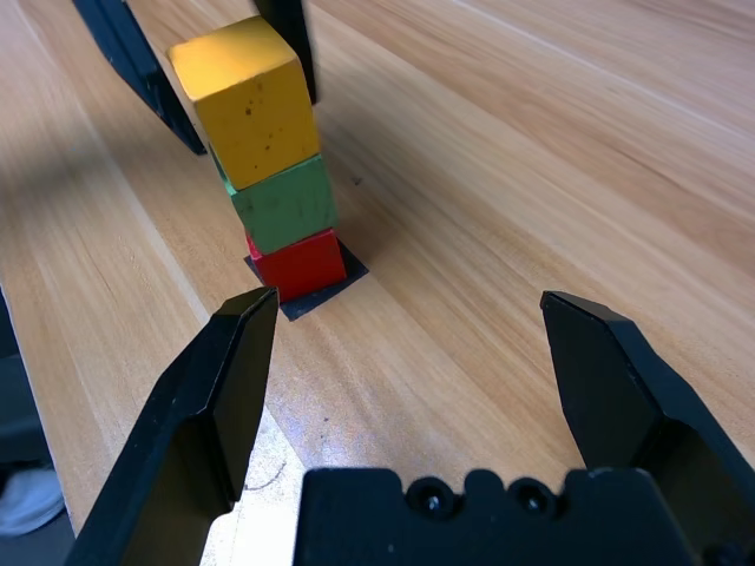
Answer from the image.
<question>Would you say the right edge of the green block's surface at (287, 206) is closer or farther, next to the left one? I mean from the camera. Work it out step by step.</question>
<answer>Normal (right, down, forward): (0.40, 0.69, -0.60)
Result: Farther.</answer>
